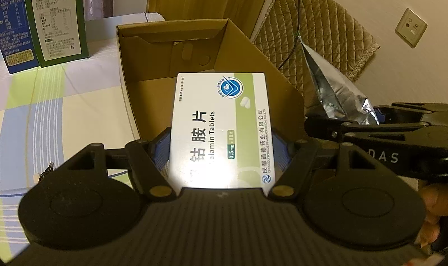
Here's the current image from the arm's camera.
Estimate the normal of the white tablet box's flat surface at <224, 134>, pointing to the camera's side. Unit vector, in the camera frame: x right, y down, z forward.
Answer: [0.02, -0.31, -0.95]
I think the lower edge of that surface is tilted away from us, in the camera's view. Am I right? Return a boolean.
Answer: False
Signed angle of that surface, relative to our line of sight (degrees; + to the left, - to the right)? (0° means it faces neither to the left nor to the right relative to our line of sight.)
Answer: -1
